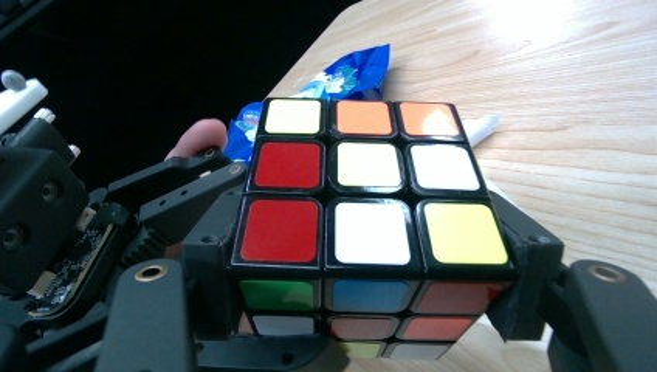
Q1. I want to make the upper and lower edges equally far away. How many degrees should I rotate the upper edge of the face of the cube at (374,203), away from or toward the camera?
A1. Turn it 34 degrees toward the camera.

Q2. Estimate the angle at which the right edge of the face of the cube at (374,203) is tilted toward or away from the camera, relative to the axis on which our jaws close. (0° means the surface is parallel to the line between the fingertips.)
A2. 2 degrees away from the camera.

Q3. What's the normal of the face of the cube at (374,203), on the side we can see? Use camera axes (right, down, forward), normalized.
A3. x=0.05, y=-0.60, z=-0.80

